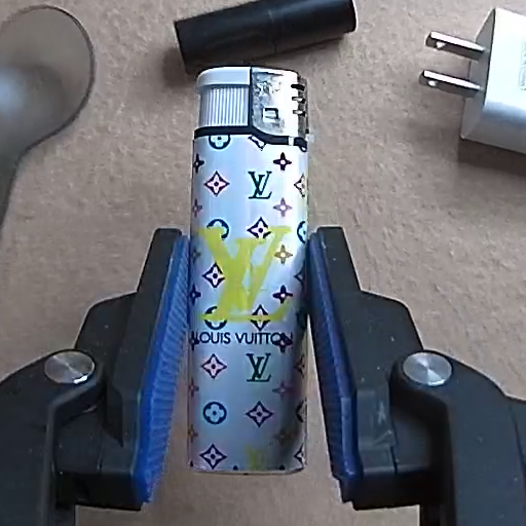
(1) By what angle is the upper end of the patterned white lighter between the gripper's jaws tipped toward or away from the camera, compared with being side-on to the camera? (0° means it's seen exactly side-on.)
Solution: away from the camera by 2 degrees
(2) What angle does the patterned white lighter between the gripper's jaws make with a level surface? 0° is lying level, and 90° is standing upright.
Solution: 7 degrees
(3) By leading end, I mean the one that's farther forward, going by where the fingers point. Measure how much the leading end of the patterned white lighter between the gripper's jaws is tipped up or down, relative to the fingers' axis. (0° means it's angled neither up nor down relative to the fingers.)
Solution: up by 57 degrees
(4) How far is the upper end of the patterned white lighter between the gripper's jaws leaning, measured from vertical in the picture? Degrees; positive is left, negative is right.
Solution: -2
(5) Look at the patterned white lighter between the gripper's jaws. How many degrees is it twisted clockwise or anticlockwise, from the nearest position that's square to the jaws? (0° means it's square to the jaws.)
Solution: clockwise by 2 degrees
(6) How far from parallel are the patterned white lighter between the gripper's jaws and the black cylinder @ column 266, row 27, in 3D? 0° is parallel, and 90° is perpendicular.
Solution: 73 degrees
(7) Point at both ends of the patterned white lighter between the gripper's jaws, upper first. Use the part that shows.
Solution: column 255, row 67 and column 241, row 473
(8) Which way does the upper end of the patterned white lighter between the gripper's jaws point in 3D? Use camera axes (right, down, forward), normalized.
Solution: x=0.03, y=-1.00, z=0.04
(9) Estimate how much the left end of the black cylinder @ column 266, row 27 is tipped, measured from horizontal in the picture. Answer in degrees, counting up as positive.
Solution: -14
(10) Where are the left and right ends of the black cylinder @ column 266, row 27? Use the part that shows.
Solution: column 179, row 50 and column 353, row 5
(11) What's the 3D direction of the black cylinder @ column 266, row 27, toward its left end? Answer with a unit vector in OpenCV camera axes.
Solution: x=-0.96, y=0.27, z=-0.02
